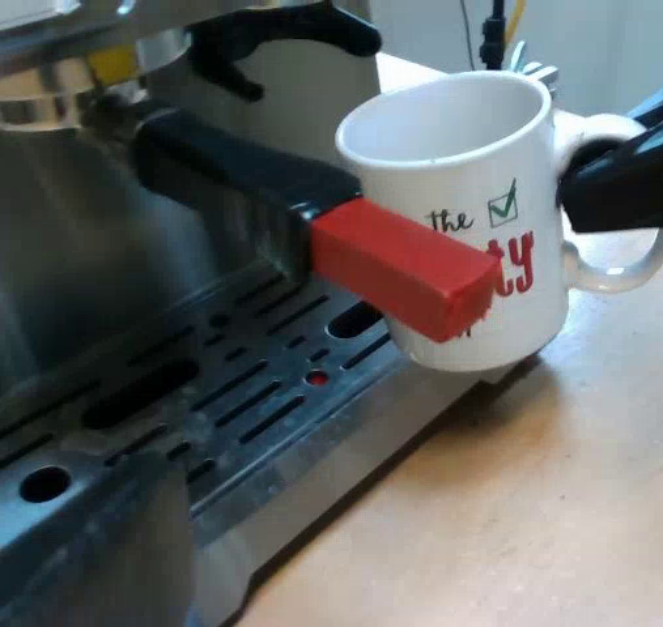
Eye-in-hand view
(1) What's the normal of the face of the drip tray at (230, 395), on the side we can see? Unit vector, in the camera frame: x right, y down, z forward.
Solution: x=-0.04, y=-0.79, z=-0.61
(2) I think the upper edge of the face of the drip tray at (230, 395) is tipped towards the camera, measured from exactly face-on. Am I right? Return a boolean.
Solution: false
